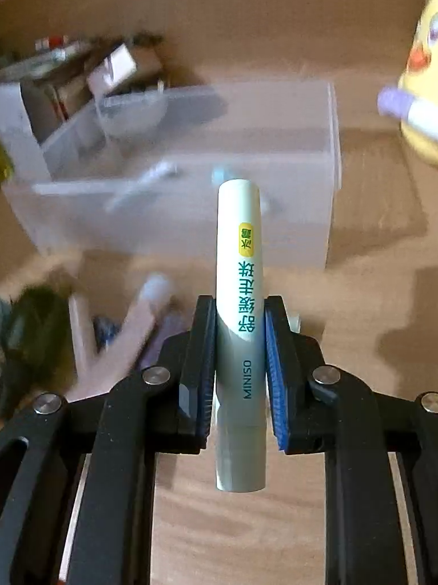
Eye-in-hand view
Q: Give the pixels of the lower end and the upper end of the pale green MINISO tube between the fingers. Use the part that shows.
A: column 242, row 492 and column 237, row 179
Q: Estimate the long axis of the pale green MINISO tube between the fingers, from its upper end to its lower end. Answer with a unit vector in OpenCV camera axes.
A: (0.00, 0.98, -0.19)
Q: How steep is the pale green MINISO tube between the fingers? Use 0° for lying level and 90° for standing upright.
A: 26°
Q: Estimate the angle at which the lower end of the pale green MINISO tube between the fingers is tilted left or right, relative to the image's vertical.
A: Right by 1°
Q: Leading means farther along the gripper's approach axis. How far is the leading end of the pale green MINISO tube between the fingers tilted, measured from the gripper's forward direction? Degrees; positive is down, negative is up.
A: -53
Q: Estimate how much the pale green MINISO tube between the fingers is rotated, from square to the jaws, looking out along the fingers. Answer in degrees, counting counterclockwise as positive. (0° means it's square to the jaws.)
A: 1
